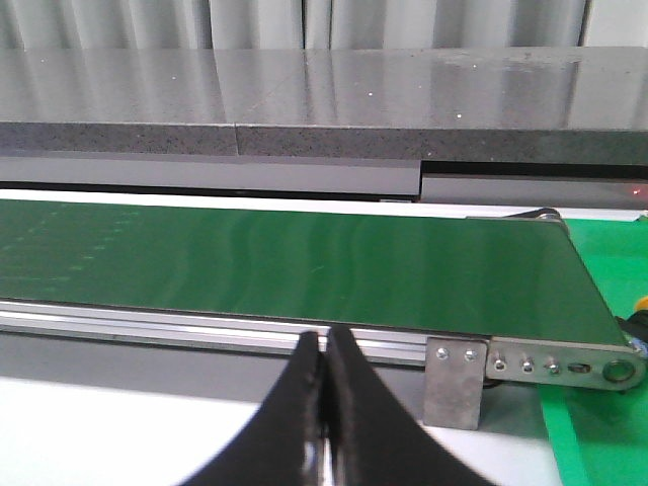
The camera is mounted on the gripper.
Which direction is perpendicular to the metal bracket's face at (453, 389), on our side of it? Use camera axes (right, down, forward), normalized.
[-0.16, 0.49, -0.86]

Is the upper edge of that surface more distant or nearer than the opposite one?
Nearer.

